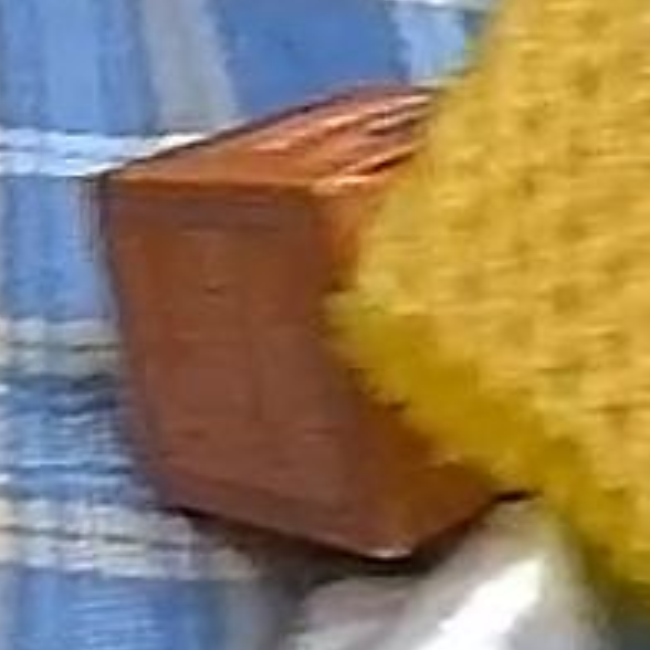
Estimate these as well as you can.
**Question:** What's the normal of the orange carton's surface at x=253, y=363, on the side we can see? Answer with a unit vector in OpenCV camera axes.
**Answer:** [-0.73, 0.29, -0.61]

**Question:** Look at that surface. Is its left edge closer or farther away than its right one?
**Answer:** Farther away

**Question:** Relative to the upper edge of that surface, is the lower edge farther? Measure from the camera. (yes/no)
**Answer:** Yes

